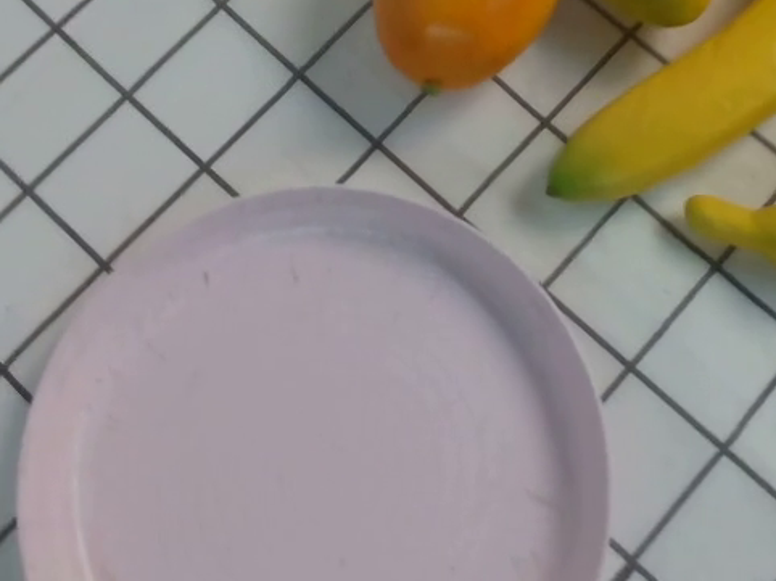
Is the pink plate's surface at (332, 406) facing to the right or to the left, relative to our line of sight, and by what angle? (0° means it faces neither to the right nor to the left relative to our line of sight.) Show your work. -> Normal (right, down, forward): [-0.14, -0.12, -0.98]
Result: left by 11°
